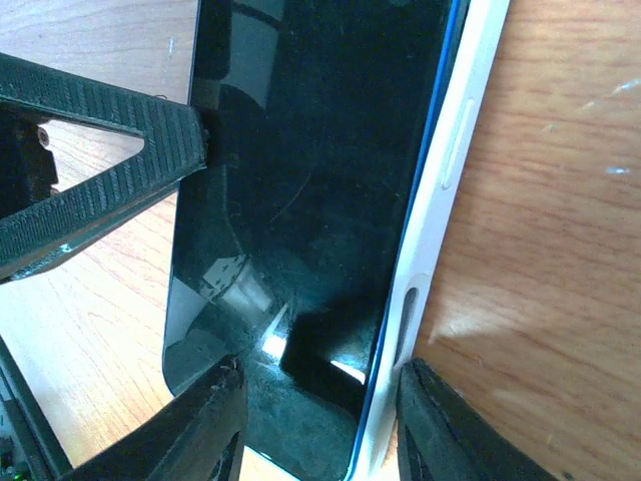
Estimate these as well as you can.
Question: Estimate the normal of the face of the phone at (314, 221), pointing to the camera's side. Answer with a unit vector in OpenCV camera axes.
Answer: x=-0.59, y=0.09, z=-0.80

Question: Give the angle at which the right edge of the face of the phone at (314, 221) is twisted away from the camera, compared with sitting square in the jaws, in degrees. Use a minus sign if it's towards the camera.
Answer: -35

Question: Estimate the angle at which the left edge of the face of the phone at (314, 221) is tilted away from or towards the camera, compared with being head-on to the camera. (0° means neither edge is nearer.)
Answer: Away by 37°

